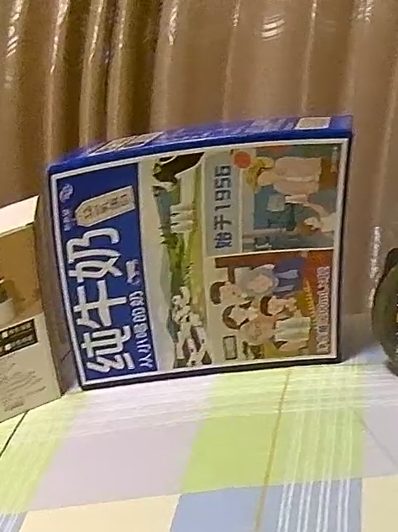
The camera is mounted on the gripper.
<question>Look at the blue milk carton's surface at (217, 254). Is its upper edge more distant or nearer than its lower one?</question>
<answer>nearer</answer>
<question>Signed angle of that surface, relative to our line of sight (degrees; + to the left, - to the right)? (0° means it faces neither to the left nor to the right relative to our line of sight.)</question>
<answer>10</answer>
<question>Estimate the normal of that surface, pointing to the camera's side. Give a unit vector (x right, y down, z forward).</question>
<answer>x=-0.18, y=0.35, z=-0.92</answer>
